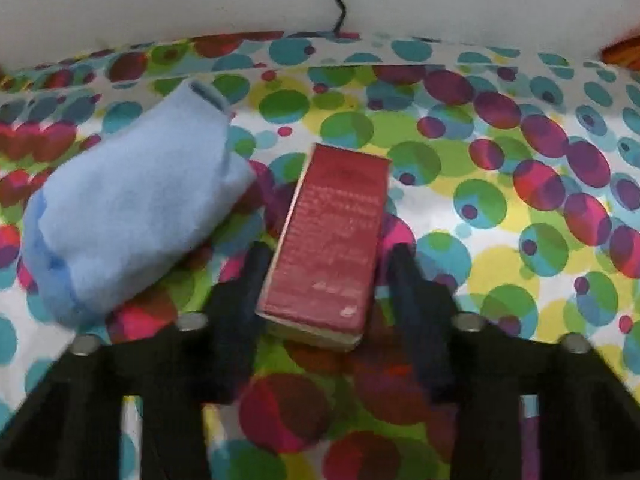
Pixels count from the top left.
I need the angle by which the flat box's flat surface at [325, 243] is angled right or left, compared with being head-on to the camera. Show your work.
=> Normal (right, down, forward): (0.02, -0.45, -0.89)
Result: 2° right
